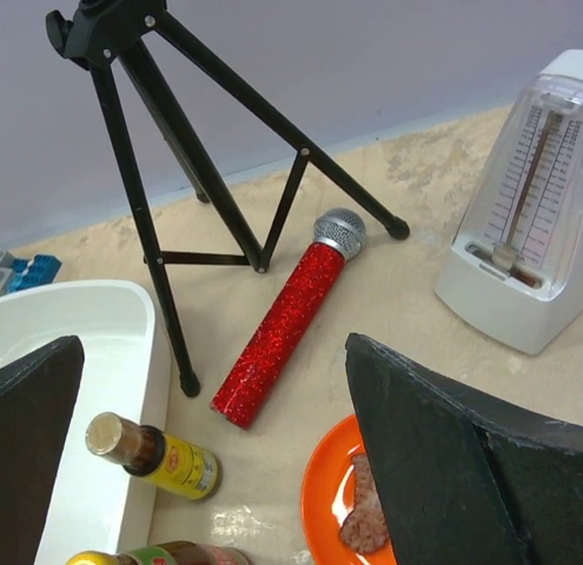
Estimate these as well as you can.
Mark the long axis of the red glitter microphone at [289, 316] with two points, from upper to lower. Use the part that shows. [353, 212] and [227, 419]
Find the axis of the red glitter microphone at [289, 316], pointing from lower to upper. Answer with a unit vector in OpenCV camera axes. (0.50, -0.81, 0.30)
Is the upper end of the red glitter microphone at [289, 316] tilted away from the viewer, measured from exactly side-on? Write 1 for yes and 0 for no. 1
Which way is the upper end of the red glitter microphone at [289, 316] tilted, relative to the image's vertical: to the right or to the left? right
